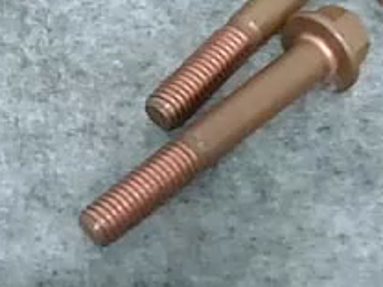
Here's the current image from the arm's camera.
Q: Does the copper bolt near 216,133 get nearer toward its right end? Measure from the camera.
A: No.
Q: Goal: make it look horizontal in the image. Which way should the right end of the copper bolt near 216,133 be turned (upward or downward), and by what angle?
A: Turn it down by 39 deg.
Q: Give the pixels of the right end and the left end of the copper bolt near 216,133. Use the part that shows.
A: 358,19 and 88,235
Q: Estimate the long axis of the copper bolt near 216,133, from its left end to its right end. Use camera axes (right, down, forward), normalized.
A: x=0.72, y=-0.59, z=0.37
